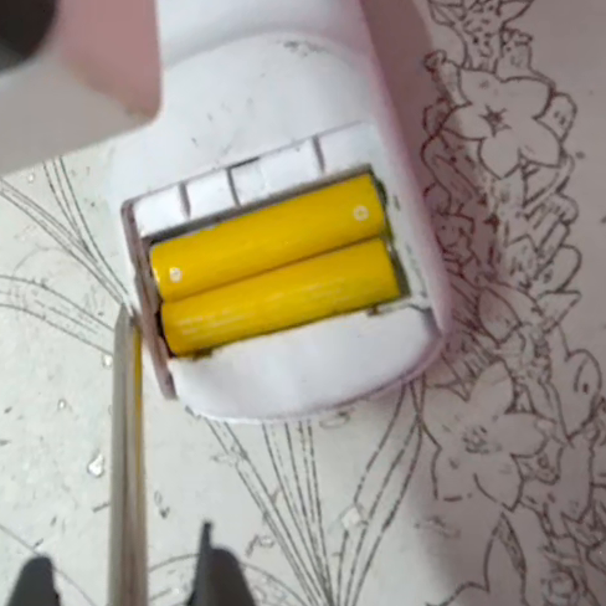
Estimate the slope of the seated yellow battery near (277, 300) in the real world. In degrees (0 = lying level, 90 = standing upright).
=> 1°
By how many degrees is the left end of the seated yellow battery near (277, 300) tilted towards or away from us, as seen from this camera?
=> Away by 7°
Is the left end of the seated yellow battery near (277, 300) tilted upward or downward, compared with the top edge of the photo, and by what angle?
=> Down by 18°
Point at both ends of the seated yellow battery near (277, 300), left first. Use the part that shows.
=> (163, 336) and (395, 262)
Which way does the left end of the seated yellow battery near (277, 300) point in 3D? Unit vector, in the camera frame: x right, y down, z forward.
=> (-0.95, 0.30, 0.10)
